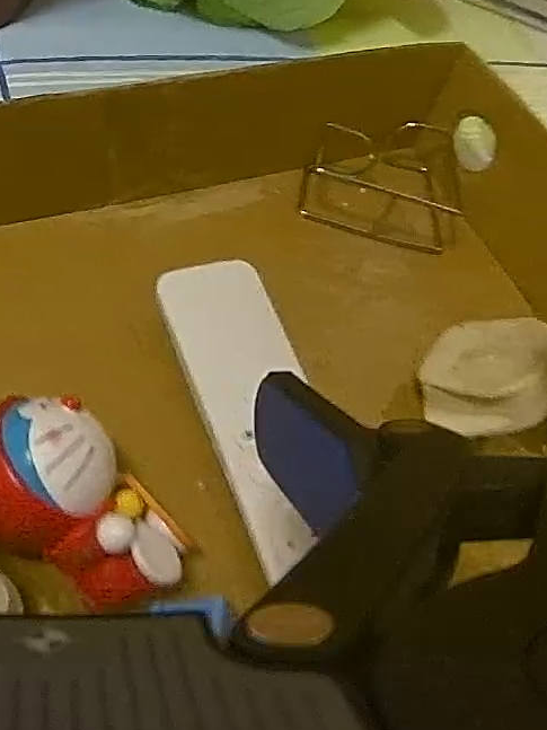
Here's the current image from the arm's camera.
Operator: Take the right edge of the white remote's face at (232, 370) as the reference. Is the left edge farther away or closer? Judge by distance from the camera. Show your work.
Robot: Normal (right, down, forward): (0.34, -0.48, -0.81)
Result: Closer
